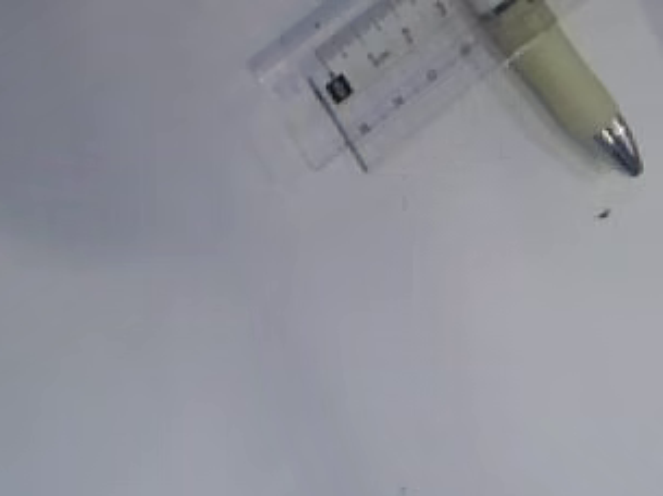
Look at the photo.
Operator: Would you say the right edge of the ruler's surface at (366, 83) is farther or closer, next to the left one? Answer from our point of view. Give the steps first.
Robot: Normal (right, down, forward): (0.48, -0.06, -0.88)
Result: farther
